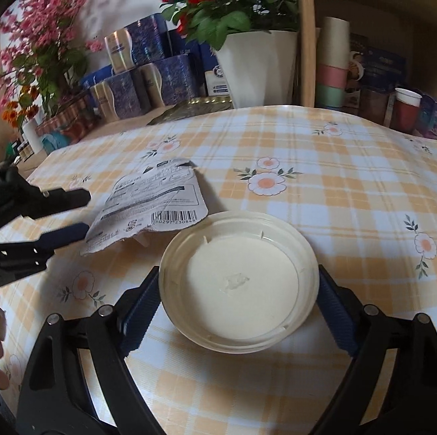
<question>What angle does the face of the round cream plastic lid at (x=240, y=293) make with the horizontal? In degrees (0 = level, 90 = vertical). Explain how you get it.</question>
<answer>Normal (right, down, forward): (-0.13, -0.69, -0.72)
Up: (-0.16, -0.66, -0.73)
Result: 2°</answer>
